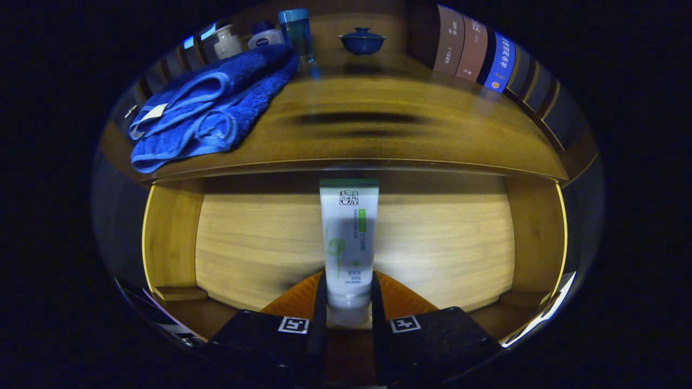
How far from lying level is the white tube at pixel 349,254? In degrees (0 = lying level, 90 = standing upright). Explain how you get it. Ends: lower 350,328; upper 349,178
Axis, upper to lower (right, down, forward): x=0.01, y=1.00, z=0.07
Up: x=-0.07, y=-0.34, z=-0.94
Result: 24 degrees
